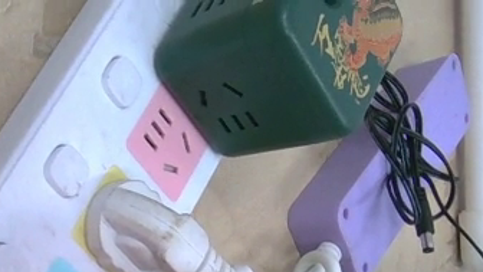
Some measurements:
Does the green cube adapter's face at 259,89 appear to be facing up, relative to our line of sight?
no
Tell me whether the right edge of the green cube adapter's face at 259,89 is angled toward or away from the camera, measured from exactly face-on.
toward the camera
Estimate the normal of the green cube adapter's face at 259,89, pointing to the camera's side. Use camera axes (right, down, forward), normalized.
x=-0.36, y=0.70, z=-0.62
